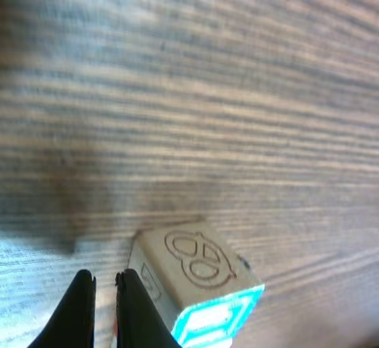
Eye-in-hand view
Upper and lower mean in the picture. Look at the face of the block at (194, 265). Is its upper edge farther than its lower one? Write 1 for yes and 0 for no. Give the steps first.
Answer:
Normal (right, down, forward): x=0.24, y=-0.82, z=-0.52
Result: 1
